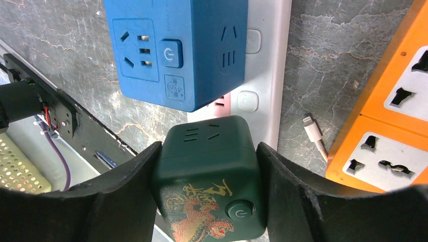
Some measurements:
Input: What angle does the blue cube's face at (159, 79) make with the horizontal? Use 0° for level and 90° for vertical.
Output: 1 degree
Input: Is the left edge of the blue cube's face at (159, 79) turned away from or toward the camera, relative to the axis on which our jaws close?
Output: away
